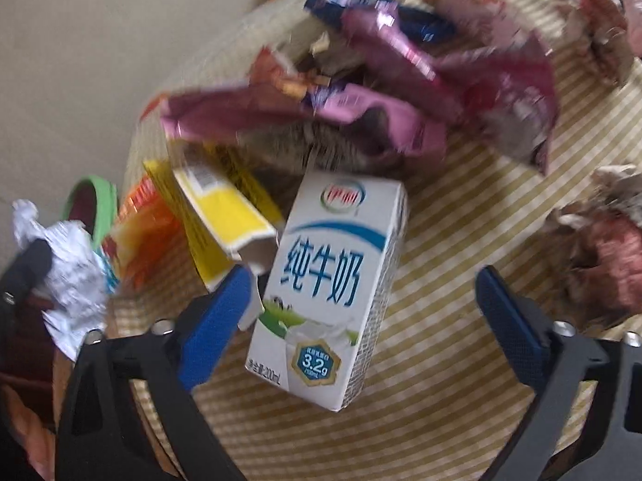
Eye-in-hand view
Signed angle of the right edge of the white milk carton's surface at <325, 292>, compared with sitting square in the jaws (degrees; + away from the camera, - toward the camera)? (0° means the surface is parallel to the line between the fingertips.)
-15
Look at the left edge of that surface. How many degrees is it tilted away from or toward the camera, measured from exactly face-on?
22° away.
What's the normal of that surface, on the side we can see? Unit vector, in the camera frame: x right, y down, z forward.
x=-0.39, y=-0.22, z=-0.90
